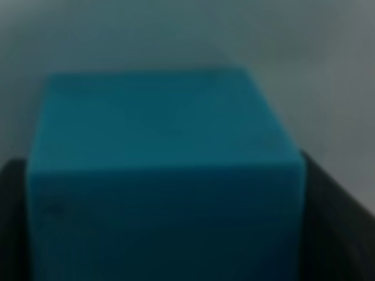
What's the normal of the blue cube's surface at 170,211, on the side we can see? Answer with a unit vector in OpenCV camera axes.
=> (0.16, 0.39, -0.91)
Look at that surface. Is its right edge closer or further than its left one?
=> Further
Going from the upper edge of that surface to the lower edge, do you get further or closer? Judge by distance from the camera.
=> Further
